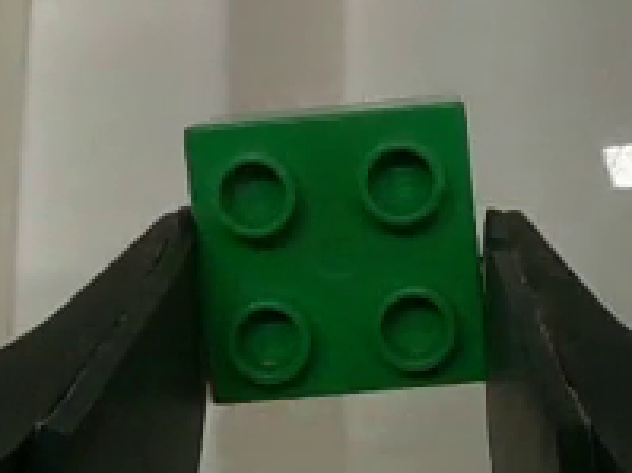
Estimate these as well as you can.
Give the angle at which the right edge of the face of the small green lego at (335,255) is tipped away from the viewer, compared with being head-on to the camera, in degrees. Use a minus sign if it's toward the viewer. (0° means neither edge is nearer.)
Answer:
-1
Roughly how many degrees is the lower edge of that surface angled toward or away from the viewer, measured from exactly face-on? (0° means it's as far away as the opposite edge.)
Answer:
Away from the viewer by 16 degrees
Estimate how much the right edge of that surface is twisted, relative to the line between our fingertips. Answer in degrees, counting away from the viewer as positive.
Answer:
2
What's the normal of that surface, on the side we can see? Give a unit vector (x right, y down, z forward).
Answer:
[-0.04, 0.25, -0.97]
